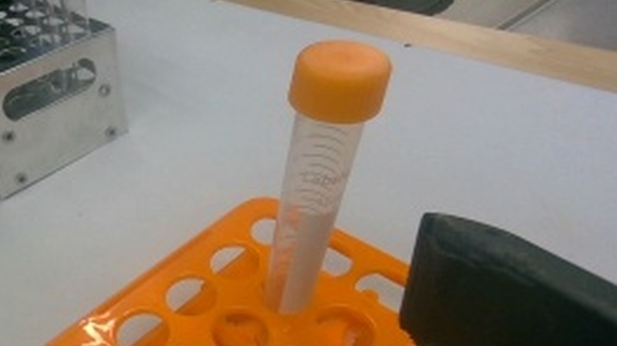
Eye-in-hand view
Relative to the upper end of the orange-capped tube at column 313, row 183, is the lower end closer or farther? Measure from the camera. farther
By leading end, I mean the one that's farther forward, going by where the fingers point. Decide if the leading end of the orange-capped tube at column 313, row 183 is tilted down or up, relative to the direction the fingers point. down
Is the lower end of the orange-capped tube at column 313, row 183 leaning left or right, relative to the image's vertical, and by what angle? left by 14°
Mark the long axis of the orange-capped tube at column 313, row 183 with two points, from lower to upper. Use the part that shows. column 281, row 312 and column 348, row 42
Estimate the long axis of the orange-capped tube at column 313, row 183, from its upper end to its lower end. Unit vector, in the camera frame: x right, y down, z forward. [-0.16, 0.78, 0.60]
